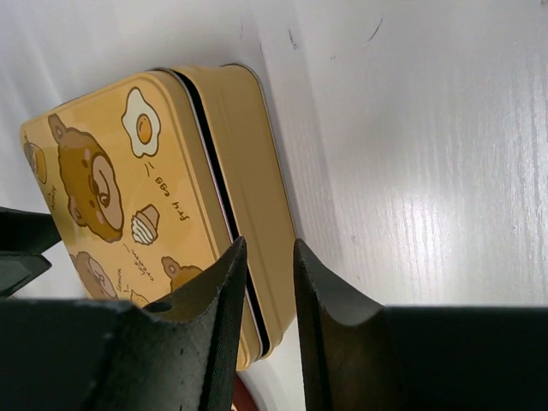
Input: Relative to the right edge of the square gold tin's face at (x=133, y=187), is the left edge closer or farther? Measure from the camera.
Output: farther
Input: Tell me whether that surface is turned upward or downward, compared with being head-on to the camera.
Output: downward
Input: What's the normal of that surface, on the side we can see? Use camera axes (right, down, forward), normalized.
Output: x=-0.52, y=0.35, z=-0.78
